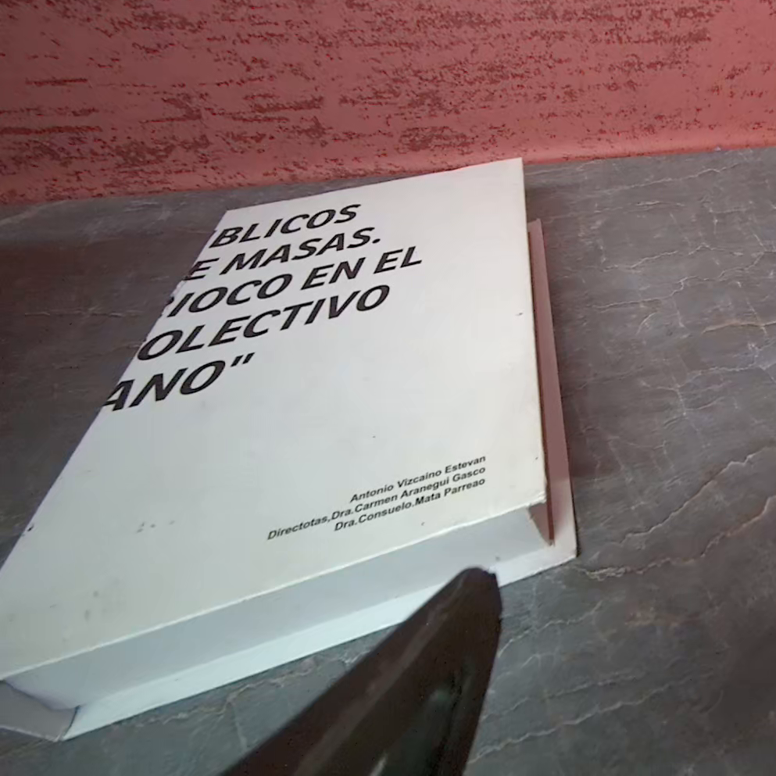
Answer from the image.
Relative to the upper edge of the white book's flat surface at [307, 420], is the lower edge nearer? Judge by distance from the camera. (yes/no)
Yes
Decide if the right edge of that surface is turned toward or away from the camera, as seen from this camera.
Toward the camera
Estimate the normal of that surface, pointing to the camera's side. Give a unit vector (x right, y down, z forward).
x=-0.43, y=-0.64, z=-0.64
